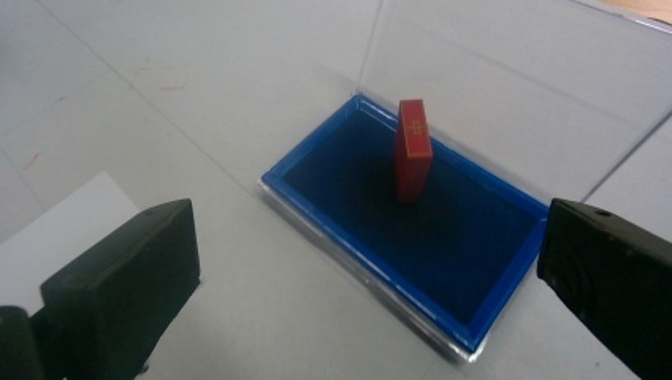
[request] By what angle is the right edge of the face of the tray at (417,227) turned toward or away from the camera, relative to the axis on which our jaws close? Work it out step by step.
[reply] Normal (right, down, forward): (-0.05, -0.50, -0.87)
Line between the fingertips: (1.00, 0.01, 0.01)
Result: Toward by 4 deg.
